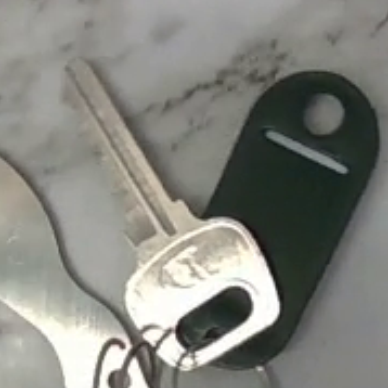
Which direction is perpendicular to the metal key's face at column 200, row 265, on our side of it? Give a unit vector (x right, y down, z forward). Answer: x=-0.19, y=0.04, z=-0.98
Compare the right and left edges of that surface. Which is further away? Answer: the left edge
